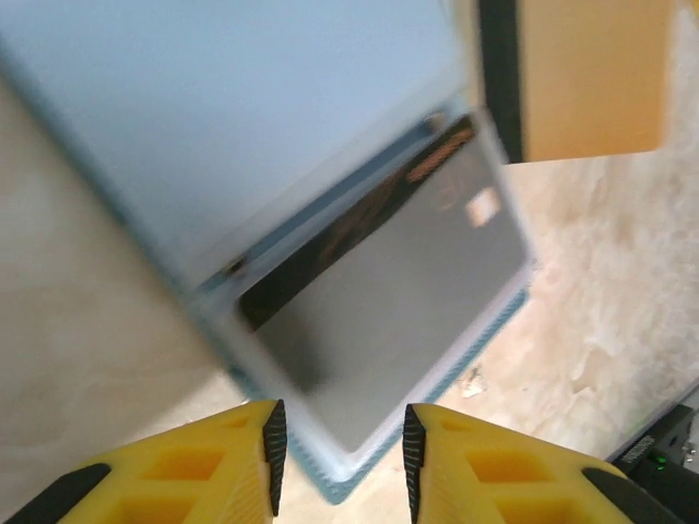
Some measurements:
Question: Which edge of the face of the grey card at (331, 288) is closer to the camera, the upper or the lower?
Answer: upper

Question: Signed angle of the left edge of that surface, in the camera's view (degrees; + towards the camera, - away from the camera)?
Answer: 31

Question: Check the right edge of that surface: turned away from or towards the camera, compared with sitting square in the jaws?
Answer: away

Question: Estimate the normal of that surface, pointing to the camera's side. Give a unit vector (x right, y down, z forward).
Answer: (0.54, 0.14, -0.83)

